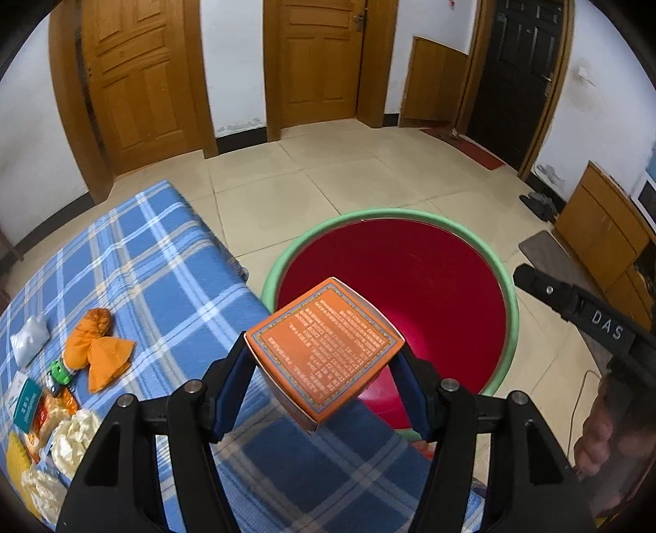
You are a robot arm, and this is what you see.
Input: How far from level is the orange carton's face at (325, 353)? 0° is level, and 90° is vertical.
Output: 3°
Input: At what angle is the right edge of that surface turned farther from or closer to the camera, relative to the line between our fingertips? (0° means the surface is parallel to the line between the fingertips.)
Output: 3° farther from the camera
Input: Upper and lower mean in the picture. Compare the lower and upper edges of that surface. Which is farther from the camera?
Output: The upper edge
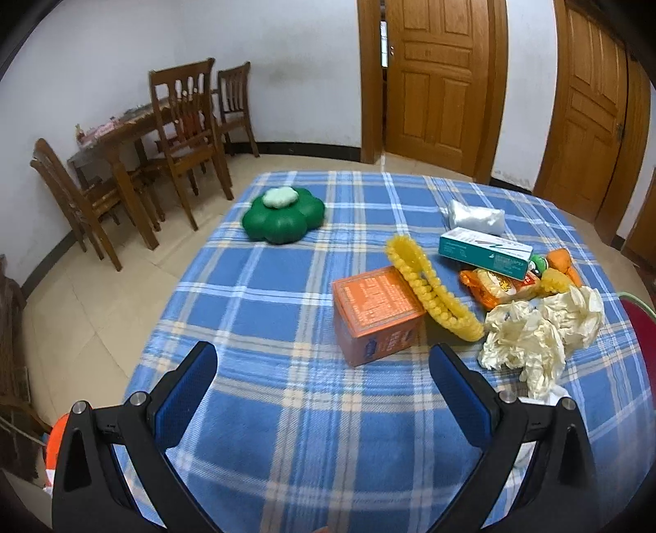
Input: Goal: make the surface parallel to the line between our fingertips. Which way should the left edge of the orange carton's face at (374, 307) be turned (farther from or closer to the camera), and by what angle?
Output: Turn it 4° closer to the camera
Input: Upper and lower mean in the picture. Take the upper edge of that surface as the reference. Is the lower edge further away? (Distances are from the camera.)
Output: No
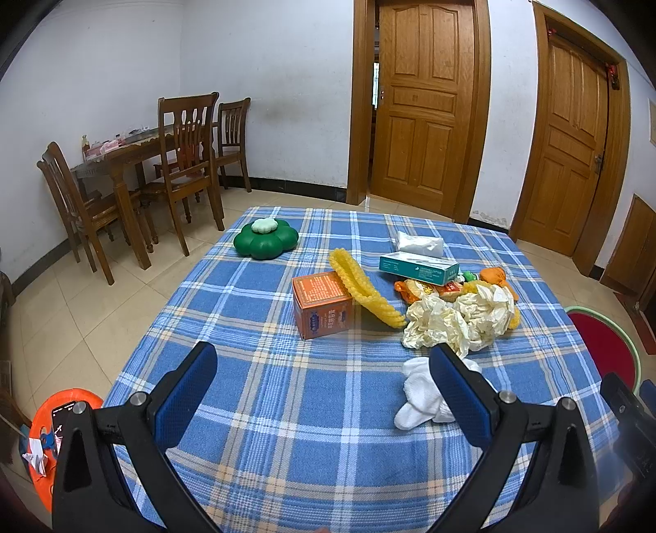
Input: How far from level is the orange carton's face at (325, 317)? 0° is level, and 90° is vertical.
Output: 90°
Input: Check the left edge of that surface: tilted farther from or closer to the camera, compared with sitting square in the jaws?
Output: Closer to the camera
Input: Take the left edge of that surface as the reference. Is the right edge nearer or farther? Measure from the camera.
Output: Farther
